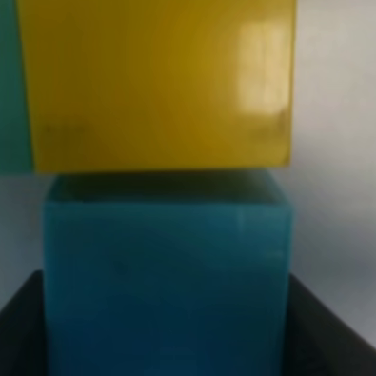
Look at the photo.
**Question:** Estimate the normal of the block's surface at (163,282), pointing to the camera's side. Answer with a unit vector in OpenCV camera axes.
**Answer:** [0.06, 0.30, -0.95]

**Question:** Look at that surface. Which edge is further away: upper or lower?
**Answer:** Lower

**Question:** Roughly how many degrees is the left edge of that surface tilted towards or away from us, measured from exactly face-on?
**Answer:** 1° towards

